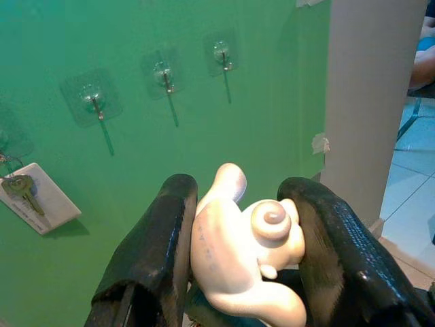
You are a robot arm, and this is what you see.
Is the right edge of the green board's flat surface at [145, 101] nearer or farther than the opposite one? farther
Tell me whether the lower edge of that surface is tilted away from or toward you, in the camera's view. away from me
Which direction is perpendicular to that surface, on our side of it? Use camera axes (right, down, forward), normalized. [0.58, 0.32, -0.75]
